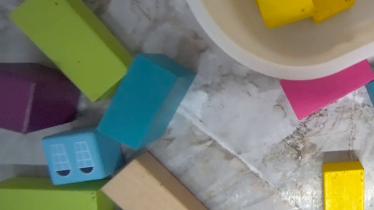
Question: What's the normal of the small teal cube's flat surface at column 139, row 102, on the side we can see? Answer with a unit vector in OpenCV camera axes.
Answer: [-0.40, 0.17, -0.90]

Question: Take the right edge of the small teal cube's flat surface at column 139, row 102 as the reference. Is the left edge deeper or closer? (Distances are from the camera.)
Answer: deeper

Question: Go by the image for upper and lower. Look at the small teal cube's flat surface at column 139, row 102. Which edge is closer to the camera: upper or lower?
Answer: the upper edge

